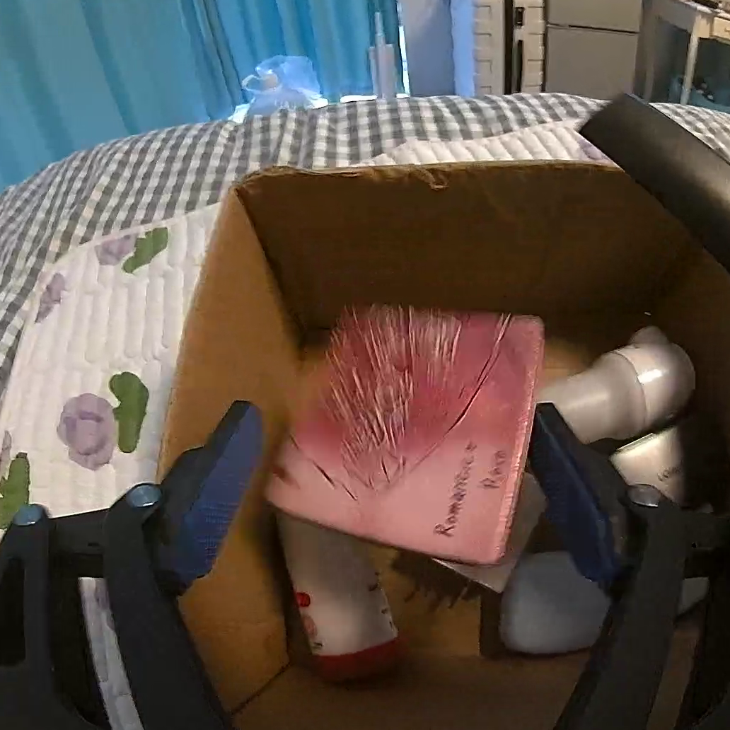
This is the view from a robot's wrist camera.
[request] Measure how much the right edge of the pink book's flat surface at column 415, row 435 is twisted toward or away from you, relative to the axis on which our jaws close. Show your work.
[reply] Normal (right, down, forward): (-0.23, -0.43, -0.87)
Line between the fingertips: (1.00, 0.01, -0.05)
Result: 11° toward
